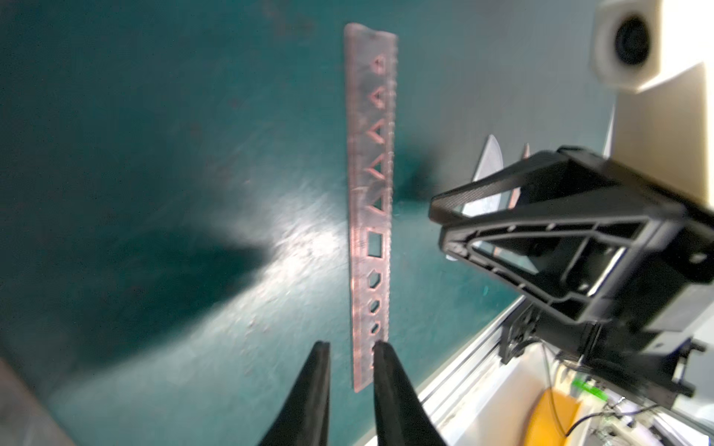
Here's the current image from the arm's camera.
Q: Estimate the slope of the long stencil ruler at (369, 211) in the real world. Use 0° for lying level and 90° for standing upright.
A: 0 degrees
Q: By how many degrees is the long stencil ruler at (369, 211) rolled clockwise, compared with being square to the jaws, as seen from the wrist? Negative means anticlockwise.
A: 0
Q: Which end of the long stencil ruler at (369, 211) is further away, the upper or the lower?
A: Lower
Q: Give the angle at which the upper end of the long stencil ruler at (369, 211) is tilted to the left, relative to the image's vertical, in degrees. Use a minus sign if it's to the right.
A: 0
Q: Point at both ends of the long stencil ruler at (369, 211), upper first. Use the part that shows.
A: (370, 22) and (368, 392)
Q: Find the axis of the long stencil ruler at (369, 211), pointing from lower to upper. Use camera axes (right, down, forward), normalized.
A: [-0.01, -0.95, -0.32]
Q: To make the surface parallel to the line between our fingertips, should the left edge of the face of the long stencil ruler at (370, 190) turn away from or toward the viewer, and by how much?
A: Turn it 36 degrees away from the viewer
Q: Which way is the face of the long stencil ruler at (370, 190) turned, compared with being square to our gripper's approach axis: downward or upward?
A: Up
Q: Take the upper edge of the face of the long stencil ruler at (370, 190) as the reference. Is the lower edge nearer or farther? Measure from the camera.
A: Farther
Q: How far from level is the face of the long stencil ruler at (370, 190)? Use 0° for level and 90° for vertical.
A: 0 degrees
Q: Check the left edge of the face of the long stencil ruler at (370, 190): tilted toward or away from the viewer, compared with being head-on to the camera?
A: Toward
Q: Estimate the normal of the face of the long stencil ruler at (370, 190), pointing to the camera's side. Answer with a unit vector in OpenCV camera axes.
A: [0.60, 0.25, -0.76]
